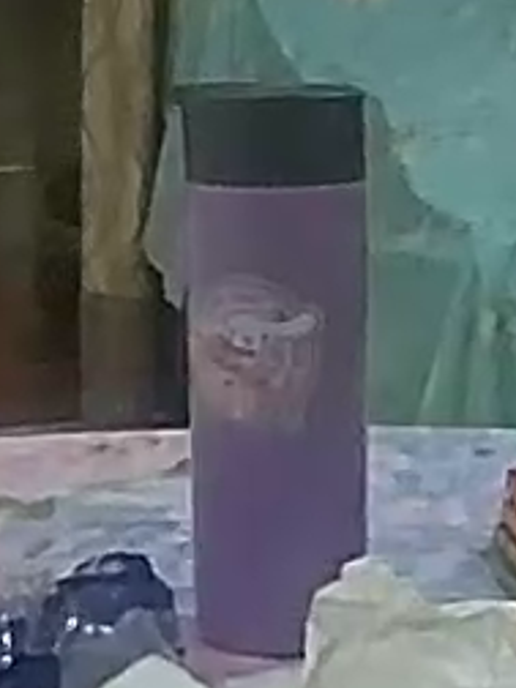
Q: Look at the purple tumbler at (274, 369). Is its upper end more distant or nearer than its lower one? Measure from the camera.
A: Nearer
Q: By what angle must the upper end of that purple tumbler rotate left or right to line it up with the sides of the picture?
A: Turn it left by 1°
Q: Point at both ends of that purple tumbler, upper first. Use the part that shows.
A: (276, 82) and (270, 657)
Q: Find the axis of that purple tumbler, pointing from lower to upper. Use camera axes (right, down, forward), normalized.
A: x=0.01, y=-0.98, z=-0.19
